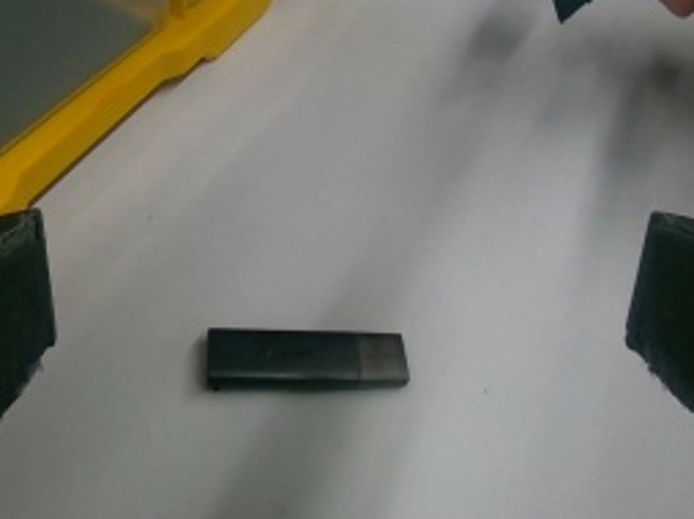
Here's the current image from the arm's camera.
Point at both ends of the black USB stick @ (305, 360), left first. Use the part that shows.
(205, 357) and (408, 364)
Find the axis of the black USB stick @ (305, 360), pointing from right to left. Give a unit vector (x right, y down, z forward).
[-0.97, -0.06, -0.25]
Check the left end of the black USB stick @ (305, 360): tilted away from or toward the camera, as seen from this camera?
toward the camera
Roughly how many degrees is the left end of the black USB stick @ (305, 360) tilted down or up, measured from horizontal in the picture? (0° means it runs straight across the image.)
up by 2°
